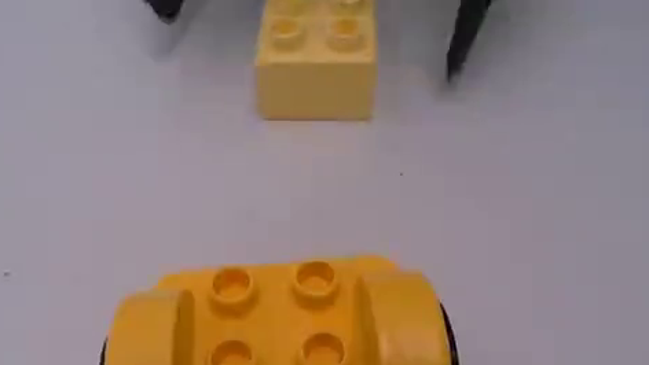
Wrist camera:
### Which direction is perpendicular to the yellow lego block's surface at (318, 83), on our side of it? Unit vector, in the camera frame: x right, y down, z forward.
[-0.05, 0.68, -0.73]

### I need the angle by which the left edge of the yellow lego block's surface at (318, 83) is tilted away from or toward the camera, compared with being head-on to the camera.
4° away

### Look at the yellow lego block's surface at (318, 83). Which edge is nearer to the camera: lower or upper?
Upper

